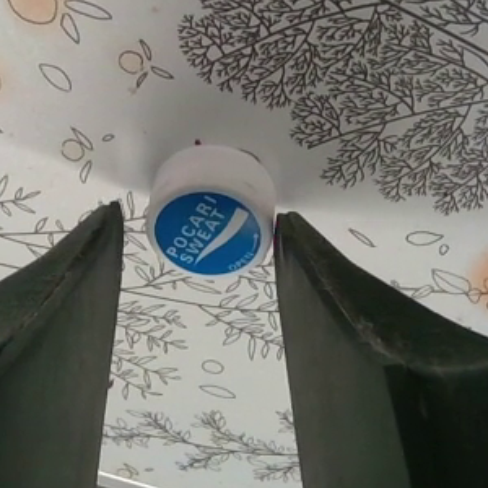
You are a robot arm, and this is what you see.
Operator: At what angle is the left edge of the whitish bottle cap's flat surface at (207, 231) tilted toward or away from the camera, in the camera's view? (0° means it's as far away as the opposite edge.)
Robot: 6 degrees away
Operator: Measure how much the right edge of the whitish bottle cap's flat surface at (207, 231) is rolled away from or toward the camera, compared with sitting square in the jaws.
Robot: 5 degrees toward
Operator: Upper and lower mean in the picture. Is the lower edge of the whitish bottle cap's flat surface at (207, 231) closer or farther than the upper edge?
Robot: Farther
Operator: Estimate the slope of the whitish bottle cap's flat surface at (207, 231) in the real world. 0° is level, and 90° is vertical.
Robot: 9 degrees
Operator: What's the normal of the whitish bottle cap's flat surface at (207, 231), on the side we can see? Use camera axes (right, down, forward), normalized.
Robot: (-0.03, 0.52, -0.86)
